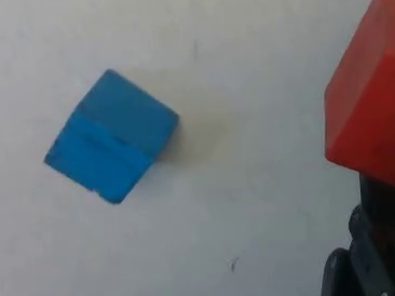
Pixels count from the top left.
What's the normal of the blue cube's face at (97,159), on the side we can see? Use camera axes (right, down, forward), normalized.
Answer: [-0.26, 0.54, -0.80]
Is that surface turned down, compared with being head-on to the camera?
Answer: yes
